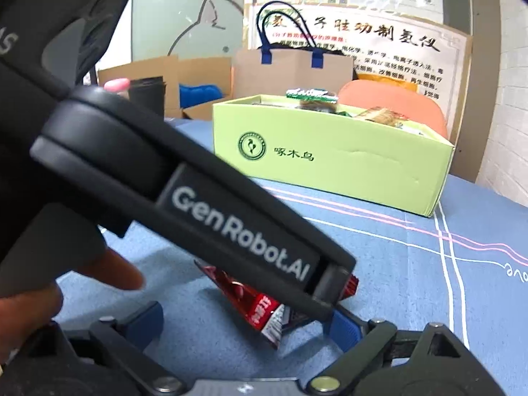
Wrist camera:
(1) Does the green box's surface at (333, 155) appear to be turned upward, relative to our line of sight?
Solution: No
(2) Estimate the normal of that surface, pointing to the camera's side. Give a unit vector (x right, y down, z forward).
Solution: x=-0.34, y=0.41, z=-0.85
